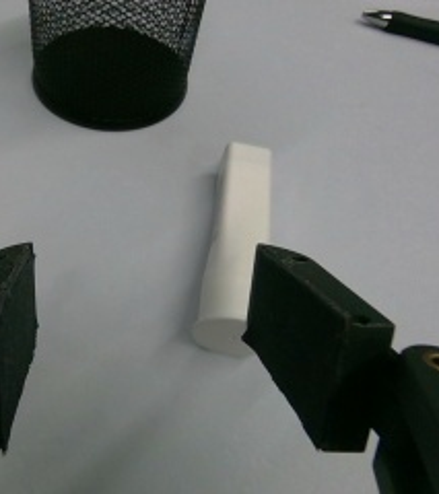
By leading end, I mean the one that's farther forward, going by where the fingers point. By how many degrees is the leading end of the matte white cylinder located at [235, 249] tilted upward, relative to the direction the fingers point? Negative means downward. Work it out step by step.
Ends: upper [255, 145]; lower [215, 351]
Axis, lower to upper (right, down, forward): [0.16, -0.75, 0.64]
Fingers: [-0.24, -0.30, 0.92]
Result: 35
